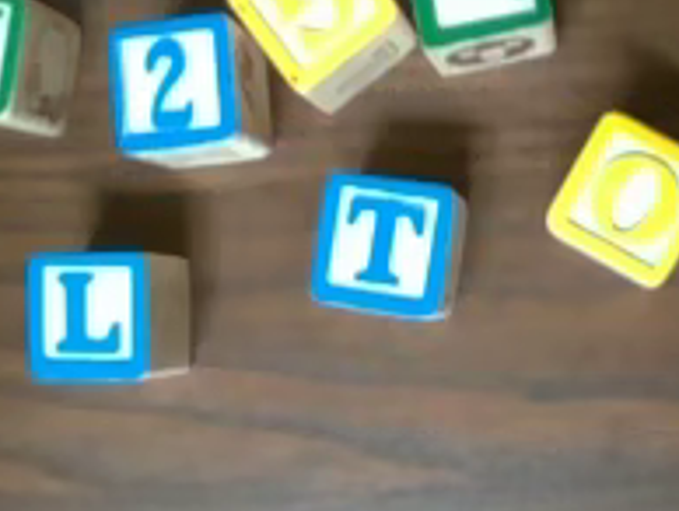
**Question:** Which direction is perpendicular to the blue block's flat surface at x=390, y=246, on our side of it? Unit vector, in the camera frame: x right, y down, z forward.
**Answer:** [-0.21, -0.06, -0.98]

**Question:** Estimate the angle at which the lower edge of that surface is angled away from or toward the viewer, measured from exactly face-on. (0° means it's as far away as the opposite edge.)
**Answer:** 4° toward

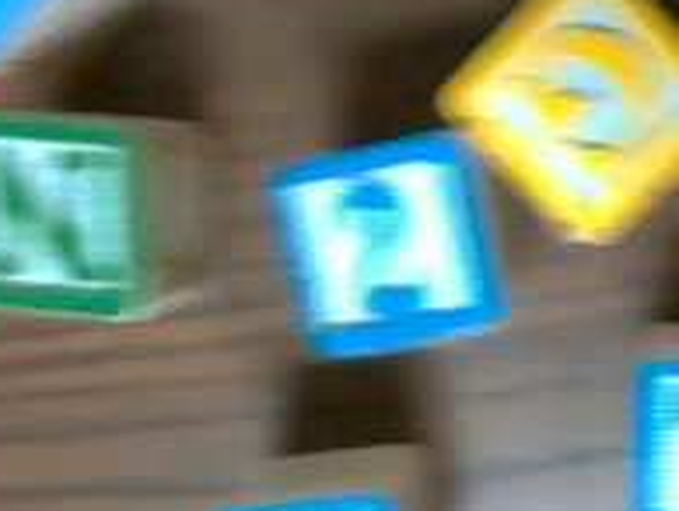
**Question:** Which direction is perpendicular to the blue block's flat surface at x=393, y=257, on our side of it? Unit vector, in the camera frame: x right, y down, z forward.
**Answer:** [-0.29, 0.12, -0.95]

